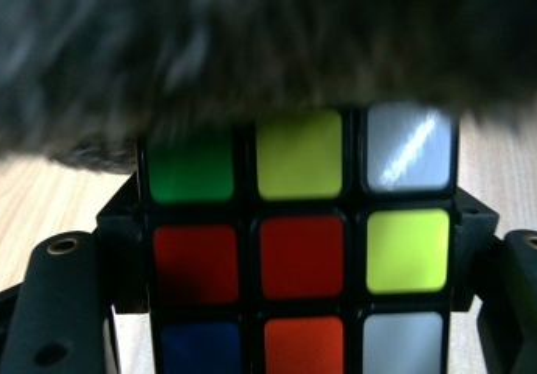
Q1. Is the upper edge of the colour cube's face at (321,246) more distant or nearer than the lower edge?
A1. Nearer.

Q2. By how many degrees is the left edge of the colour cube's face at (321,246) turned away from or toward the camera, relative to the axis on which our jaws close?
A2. 2 deg away from the camera.

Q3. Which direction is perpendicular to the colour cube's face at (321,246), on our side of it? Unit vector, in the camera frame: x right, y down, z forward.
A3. [-0.01, 0.13, -0.99]

